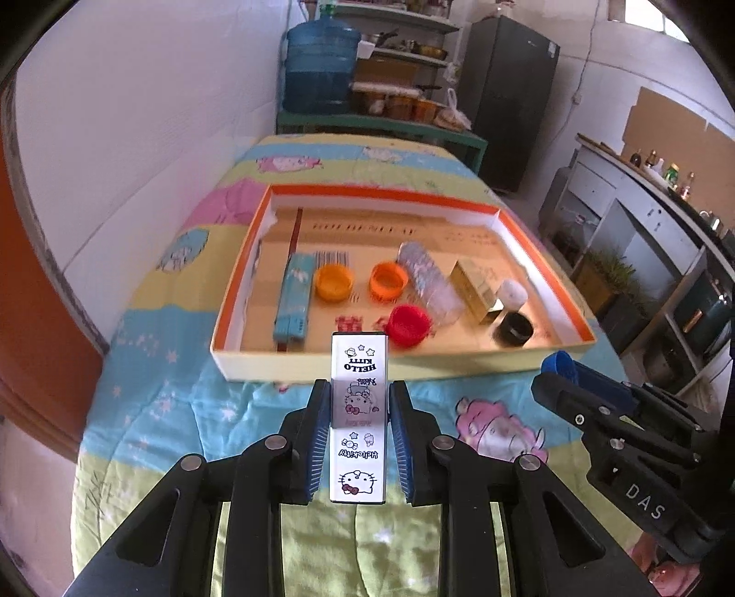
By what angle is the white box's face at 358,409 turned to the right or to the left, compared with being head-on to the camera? To the left by 2 degrees.
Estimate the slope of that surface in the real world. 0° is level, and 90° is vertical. 25 degrees.
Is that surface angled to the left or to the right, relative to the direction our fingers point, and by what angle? To the left by 3 degrees.
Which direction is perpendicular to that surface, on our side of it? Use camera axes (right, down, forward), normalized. [-0.01, -0.37, -0.93]
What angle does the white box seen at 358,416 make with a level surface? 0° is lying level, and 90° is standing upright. 23 degrees.
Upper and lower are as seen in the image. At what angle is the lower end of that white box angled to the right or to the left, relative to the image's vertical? 0 degrees.
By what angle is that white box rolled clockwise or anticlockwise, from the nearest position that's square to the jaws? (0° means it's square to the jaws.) 0 degrees.
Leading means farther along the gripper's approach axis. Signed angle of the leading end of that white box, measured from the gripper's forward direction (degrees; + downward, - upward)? -57
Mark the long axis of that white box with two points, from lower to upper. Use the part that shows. 358,505 and 359,326
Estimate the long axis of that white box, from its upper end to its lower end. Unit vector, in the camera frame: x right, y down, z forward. [0.00, 0.93, -0.37]
